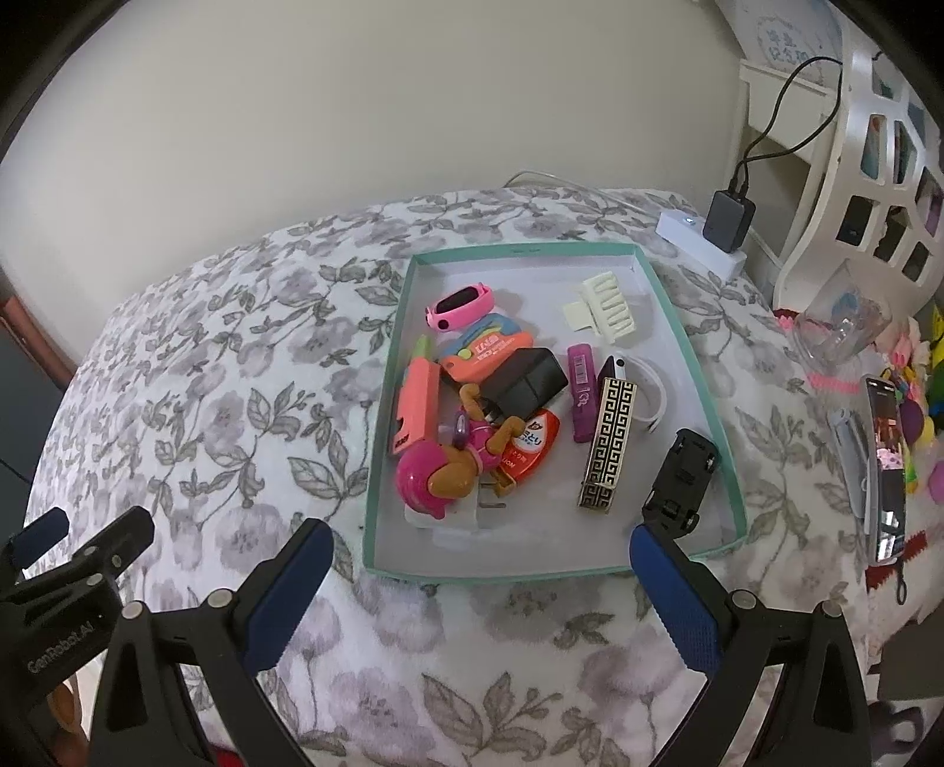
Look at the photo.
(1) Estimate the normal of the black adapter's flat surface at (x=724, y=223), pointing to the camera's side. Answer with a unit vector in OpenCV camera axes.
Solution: [-0.79, 0.52, -0.31]
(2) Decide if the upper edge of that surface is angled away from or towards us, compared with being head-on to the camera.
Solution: Towards.
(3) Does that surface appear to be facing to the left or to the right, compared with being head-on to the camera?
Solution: Left.
